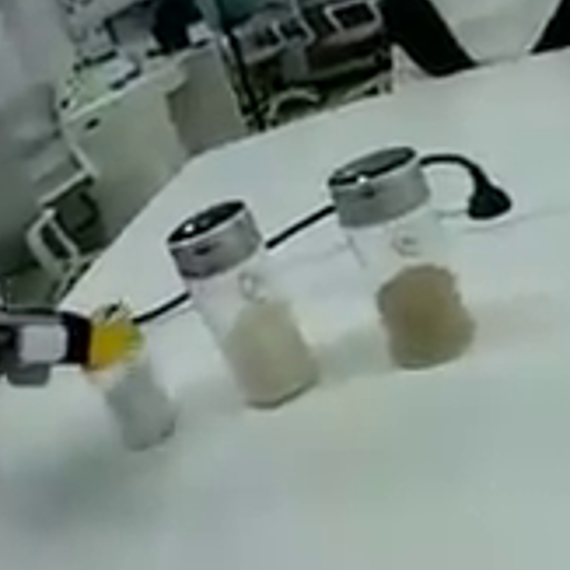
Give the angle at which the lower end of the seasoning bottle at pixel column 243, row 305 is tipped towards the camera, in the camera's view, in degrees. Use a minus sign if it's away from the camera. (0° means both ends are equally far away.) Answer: -22
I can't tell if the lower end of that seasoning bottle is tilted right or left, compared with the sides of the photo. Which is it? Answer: Right.
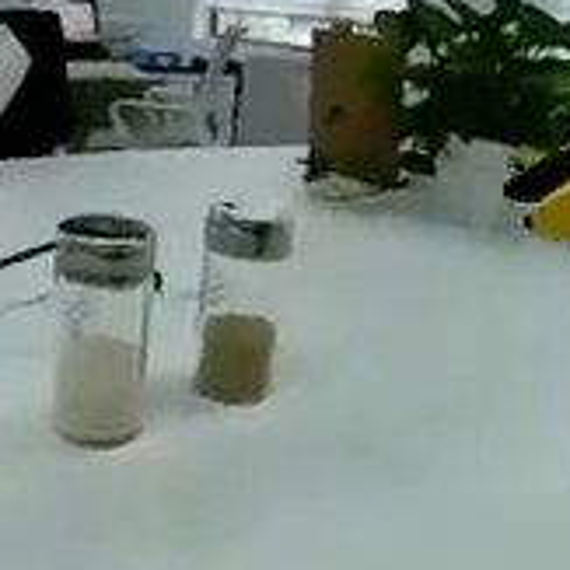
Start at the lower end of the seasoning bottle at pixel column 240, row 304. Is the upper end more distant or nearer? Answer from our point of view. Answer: Nearer.
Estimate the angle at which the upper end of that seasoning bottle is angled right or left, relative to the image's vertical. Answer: Right by 6 deg.
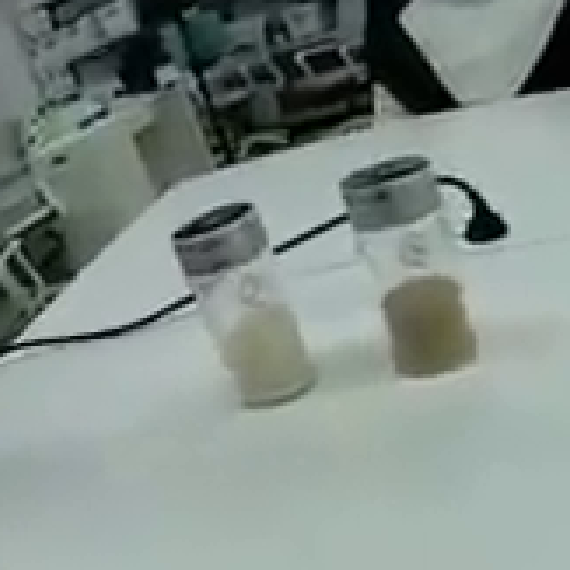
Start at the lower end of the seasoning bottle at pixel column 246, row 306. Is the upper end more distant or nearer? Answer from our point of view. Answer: Nearer.
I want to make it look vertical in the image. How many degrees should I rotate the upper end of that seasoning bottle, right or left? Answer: Turn it right by 23 deg.
